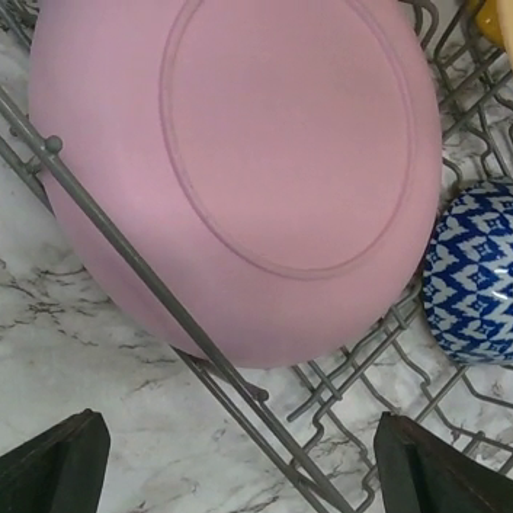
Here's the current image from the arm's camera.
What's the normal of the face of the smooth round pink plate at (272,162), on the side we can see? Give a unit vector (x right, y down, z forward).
x=0.50, y=-0.05, z=-0.86
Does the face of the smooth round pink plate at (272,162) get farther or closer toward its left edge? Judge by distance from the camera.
Closer.
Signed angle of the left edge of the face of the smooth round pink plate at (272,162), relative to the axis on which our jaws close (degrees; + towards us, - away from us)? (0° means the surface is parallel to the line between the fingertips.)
31
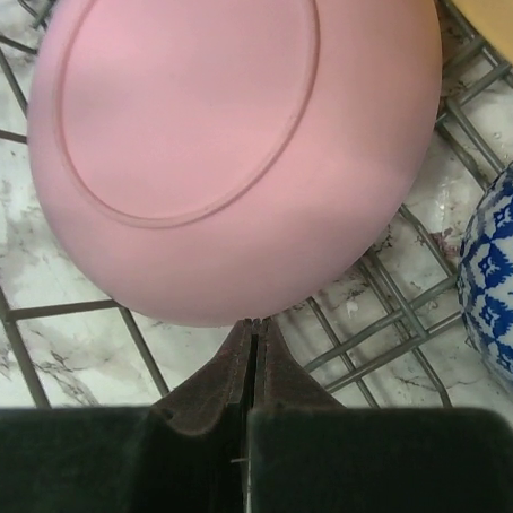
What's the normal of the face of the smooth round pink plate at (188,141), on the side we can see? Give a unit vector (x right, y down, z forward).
x=-0.42, y=-0.07, z=-0.90
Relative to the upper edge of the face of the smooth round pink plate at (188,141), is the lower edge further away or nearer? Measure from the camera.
Nearer.
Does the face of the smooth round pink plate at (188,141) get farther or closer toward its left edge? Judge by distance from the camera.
Farther.
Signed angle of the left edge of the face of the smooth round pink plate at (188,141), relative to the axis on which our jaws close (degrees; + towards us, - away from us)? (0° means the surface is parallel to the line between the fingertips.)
-21
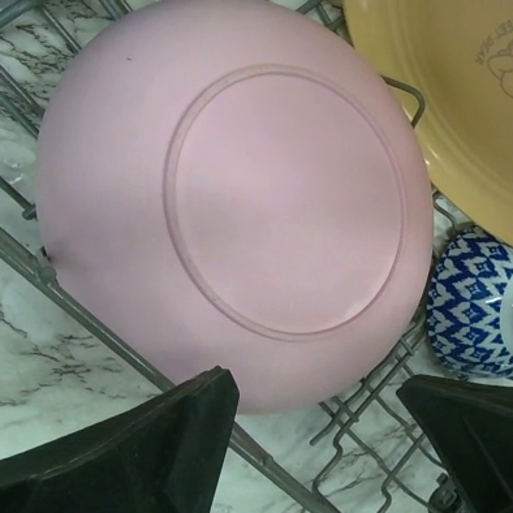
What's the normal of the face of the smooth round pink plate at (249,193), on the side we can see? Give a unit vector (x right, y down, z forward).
x=0.40, y=-0.04, z=-0.91
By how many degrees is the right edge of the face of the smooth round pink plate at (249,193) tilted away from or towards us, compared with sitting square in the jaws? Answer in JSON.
{"direction": "away", "degrees": 39}
